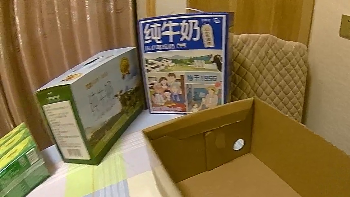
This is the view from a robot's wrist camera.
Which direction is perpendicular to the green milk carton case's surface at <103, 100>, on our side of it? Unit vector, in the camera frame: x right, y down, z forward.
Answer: [0.93, 0.03, -0.35]
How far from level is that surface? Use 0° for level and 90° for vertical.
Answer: 90°
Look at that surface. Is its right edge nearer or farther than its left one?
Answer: Farther
